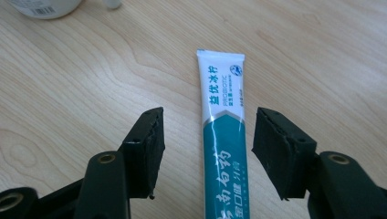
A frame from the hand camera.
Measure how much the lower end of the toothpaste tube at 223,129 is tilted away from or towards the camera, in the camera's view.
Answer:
21° towards the camera
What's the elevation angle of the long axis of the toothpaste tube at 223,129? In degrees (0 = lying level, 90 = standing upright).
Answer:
5°
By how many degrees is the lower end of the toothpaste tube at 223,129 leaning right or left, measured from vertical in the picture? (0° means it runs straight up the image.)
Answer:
2° right
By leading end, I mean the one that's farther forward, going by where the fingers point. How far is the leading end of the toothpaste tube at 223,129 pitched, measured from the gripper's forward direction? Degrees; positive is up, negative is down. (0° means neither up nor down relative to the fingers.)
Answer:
49
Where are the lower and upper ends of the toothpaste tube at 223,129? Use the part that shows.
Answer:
227,218 and 220,47
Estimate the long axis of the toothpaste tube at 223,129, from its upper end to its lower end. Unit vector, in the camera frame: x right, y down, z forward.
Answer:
(-0.02, 0.92, -0.40)
